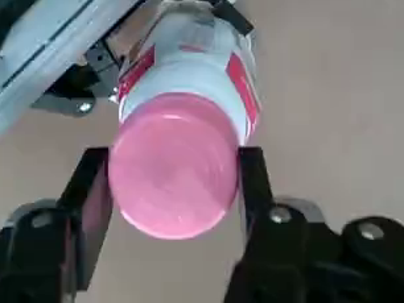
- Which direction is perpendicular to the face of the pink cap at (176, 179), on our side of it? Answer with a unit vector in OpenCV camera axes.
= [-0.11, 0.26, -0.96]
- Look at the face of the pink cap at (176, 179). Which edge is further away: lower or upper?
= the lower edge
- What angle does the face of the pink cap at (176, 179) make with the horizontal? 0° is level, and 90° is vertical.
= 10°
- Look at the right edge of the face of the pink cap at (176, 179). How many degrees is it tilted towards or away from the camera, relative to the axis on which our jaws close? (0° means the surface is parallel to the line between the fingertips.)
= 6° towards the camera
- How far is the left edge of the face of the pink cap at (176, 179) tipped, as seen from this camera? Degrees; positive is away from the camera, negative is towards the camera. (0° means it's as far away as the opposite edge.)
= 9
